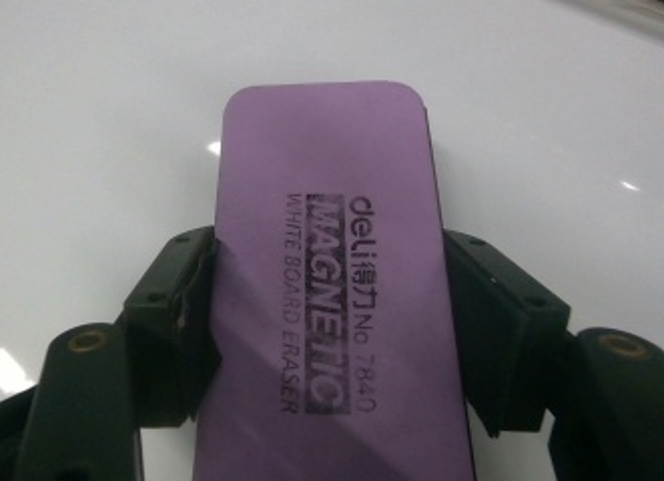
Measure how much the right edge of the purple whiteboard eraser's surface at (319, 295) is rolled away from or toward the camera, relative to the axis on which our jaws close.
Toward by 5°
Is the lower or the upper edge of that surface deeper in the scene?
Upper
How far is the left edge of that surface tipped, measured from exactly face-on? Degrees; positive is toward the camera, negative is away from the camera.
0
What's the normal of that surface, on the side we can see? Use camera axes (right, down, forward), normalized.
x=0.02, y=-0.31, z=-0.95
